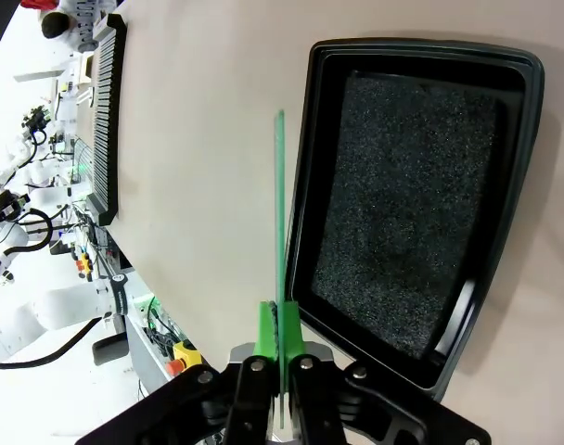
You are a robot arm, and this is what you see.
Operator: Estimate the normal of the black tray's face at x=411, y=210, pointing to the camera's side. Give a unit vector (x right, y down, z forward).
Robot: [-0.76, 0.10, -0.65]
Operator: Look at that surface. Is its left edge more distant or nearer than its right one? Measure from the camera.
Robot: more distant
